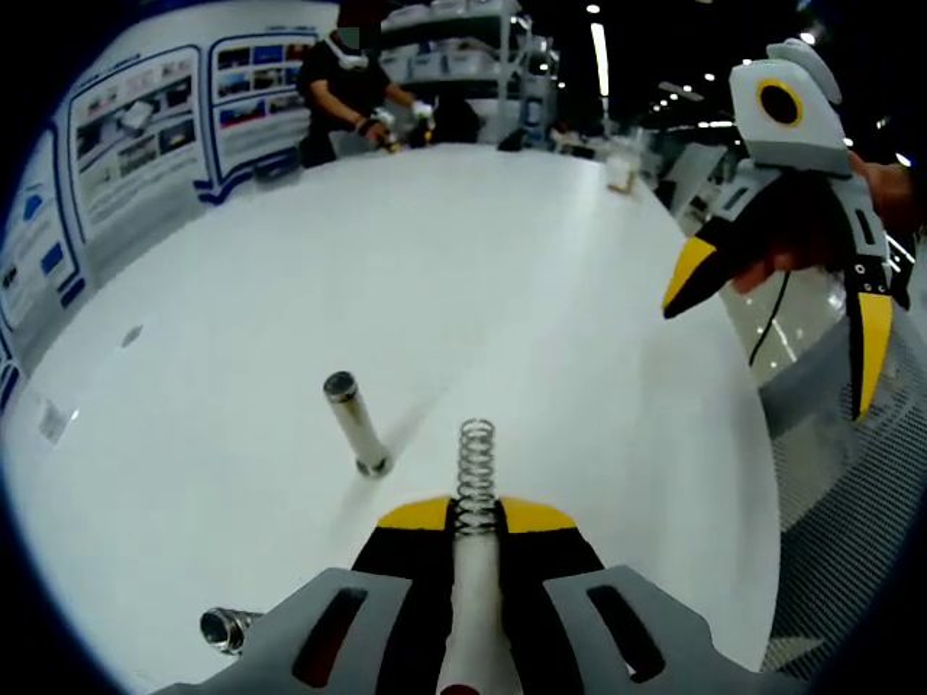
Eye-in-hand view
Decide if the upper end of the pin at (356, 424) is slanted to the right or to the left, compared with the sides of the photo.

Left

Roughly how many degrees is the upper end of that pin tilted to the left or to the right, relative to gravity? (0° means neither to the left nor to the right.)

0°

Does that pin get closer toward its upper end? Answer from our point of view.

Yes

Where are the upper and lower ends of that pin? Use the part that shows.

(334, 373) and (382, 475)

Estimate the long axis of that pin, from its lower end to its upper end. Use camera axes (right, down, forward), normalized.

(0.02, -0.73, -0.69)

